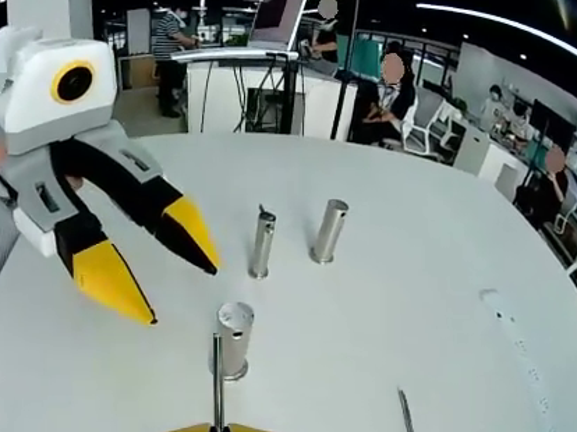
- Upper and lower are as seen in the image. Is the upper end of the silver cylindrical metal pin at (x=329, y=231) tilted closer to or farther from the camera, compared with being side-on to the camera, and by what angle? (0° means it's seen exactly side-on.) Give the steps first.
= Ends: upper (x=340, y=200); lower (x=318, y=263)
Axis, lower to upper (right, down, forward): x=0.20, y=-0.83, z=-0.52
Result: 32 degrees closer
